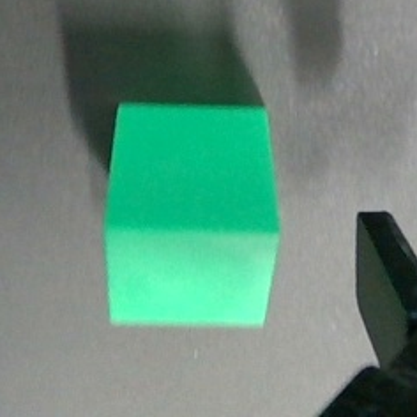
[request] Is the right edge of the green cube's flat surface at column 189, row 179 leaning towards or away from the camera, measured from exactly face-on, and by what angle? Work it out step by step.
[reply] Normal (right, down, forward): (0.05, -0.55, -0.83)
Result: 2 degrees away from the camera
